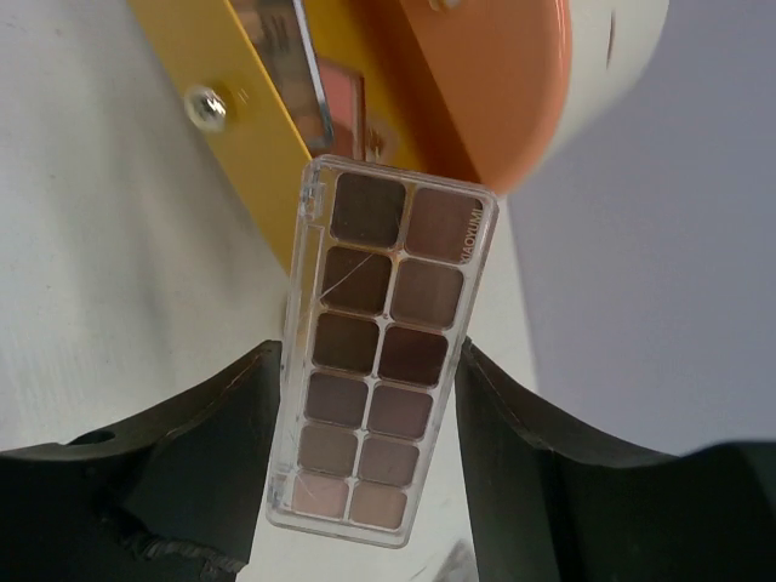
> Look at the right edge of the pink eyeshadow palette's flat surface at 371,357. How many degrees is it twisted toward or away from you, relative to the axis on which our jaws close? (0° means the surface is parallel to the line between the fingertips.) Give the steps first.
Normal (right, down, forward): [-0.06, 0.31, -0.95]
Line between the fingertips: [1.00, 0.01, 0.00]
Result: Toward by 3 degrees.
